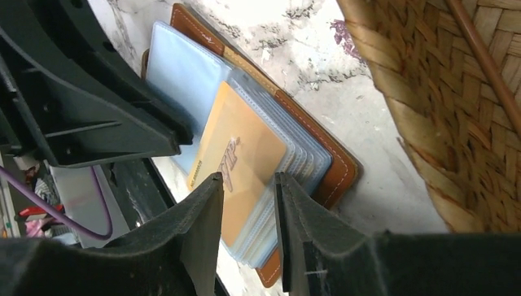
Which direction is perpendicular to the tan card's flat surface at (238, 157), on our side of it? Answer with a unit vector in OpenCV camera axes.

x=-0.73, y=0.19, z=-0.66

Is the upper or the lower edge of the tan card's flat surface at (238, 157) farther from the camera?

The lower edge

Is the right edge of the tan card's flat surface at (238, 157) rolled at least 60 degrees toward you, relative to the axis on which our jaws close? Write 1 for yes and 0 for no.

0

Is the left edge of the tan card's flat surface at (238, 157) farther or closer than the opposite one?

Farther

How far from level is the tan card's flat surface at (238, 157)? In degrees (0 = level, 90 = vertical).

2 degrees

